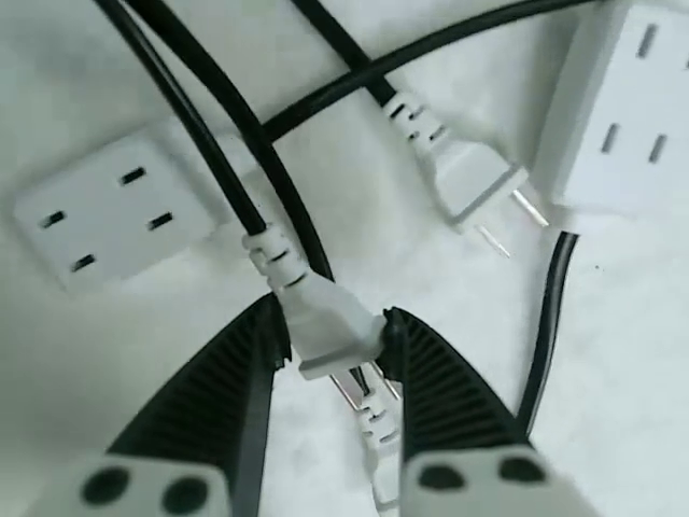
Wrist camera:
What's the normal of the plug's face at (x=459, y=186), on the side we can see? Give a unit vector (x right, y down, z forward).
[-0.09, 0.14, -0.99]
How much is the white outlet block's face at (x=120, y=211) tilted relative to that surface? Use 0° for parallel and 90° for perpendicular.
9°.
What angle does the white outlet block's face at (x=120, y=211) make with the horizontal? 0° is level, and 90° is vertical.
8°.
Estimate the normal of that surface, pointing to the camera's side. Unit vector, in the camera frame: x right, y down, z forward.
[0.07, 0.14, -0.99]
